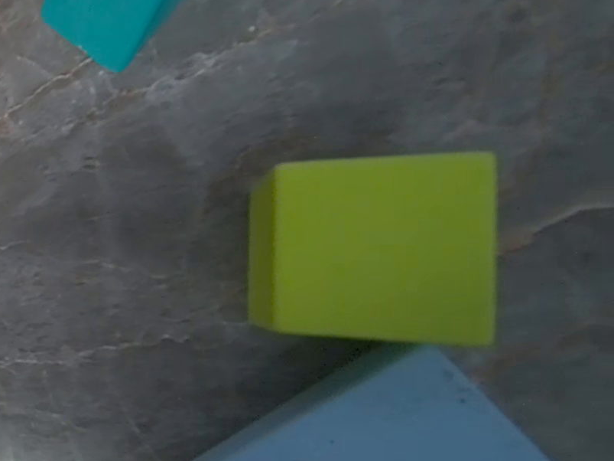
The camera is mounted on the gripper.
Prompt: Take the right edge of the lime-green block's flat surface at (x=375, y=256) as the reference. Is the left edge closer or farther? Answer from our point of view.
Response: Closer

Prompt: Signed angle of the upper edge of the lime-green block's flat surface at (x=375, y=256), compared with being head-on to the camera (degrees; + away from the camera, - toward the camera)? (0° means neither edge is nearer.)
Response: 3

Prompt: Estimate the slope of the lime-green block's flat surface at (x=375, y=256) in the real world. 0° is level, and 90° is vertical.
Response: 1 degree

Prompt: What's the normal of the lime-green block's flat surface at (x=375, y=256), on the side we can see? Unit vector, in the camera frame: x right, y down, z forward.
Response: [0.21, -0.09, -0.97]

